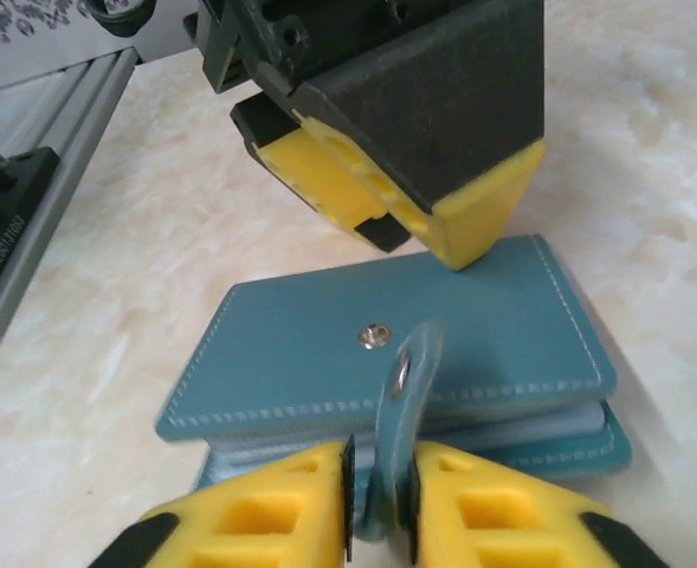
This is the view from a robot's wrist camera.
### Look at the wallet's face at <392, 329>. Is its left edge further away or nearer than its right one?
further away

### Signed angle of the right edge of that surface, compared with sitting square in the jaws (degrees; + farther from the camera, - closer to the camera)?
-10

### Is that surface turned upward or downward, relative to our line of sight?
up

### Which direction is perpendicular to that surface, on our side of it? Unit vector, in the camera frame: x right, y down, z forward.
x=-0.21, y=-0.79, z=-0.58

